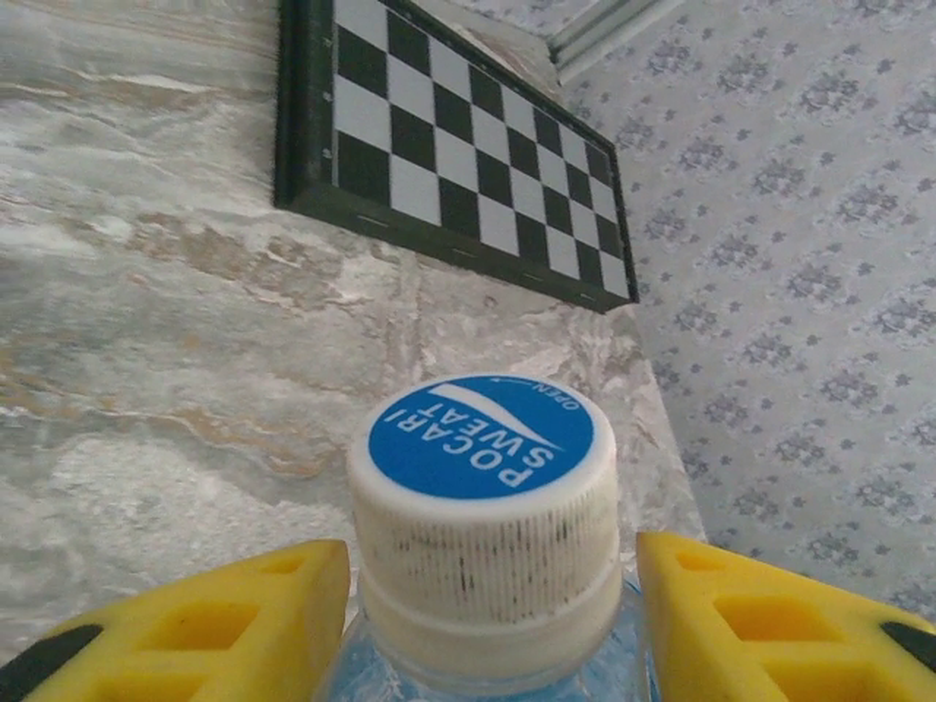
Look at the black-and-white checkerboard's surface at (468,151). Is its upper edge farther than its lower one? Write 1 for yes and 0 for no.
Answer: 1
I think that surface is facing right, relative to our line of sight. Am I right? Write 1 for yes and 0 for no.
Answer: 1
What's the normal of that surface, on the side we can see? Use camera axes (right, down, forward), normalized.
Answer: x=0.69, y=-0.24, z=-0.69
